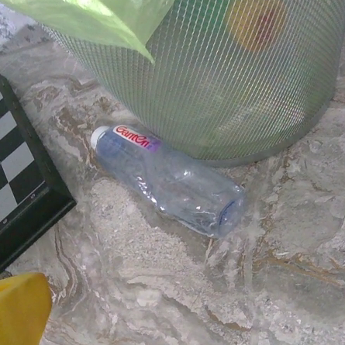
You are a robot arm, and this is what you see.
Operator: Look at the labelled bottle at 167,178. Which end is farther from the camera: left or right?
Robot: left
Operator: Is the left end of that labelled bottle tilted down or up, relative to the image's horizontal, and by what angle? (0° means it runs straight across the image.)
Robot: up by 34°
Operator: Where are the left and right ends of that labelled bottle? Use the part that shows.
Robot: 94,130 and 237,224
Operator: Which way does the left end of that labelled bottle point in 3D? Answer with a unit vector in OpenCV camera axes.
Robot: (-0.71, -0.46, 0.54)
